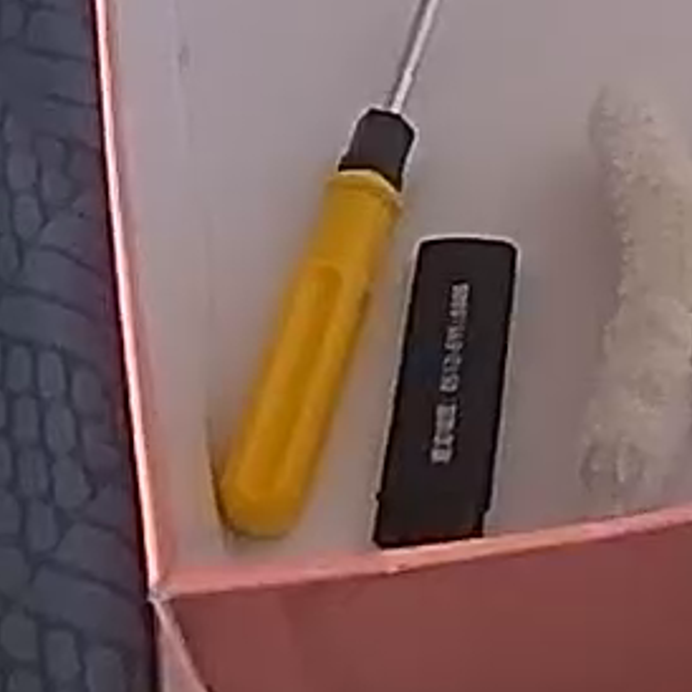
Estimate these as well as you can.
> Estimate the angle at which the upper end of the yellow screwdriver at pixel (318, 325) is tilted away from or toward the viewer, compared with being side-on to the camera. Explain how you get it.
Ends: upper (394, 108); lower (241, 540)
Axis, lower to upper (right, down, forward): x=0.28, y=-0.83, z=0.48
Result: 29° away from the viewer
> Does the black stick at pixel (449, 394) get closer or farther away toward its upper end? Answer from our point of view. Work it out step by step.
Ends: upper (469, 235); lower (429, 553)
Axis, lower to upper (right, down, forward): x=0.14, y=-0.82, z=0.55
Result: farther away
